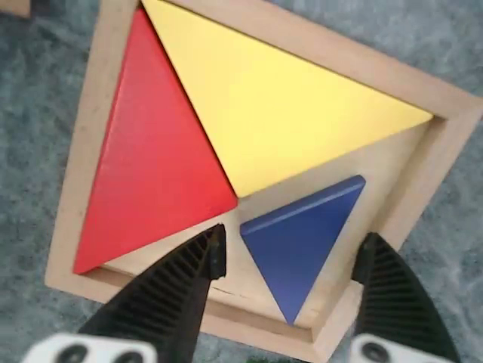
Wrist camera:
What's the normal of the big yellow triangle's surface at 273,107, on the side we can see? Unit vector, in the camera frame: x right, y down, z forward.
x=0.00, y=0.34, z=-0.94
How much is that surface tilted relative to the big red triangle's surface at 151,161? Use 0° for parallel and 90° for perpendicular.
1°
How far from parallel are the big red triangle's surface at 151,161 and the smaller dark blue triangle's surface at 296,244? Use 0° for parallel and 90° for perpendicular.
4°
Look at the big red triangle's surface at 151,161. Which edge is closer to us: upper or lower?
upper
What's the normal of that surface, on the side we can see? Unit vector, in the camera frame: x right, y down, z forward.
x=0.01, y=0.33, z=-0.94
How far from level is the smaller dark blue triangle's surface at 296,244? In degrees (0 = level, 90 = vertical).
4°
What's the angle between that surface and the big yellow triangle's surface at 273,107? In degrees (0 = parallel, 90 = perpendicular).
4°
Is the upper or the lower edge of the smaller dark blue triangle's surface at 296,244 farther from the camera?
lower
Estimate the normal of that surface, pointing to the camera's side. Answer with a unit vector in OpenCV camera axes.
x=0.03, y=0.40, z=-0.92
